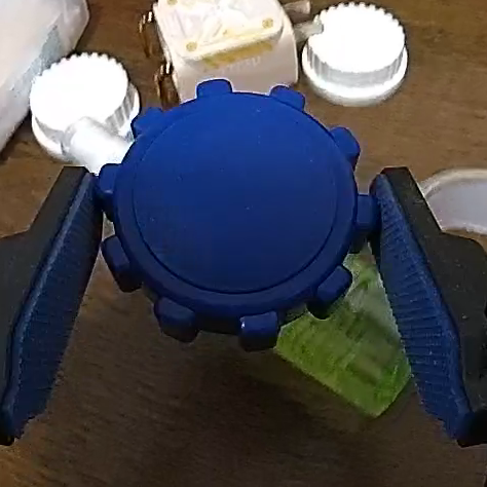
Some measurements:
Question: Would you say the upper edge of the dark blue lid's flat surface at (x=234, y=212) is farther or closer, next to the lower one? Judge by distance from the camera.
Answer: Farther

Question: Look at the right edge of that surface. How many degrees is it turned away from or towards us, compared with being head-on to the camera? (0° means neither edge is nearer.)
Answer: Away by 2 deg

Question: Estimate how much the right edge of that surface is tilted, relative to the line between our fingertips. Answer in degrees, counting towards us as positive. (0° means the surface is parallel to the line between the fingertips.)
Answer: -2

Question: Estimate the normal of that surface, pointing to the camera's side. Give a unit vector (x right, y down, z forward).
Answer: (0.04, -0.28, -0.96)

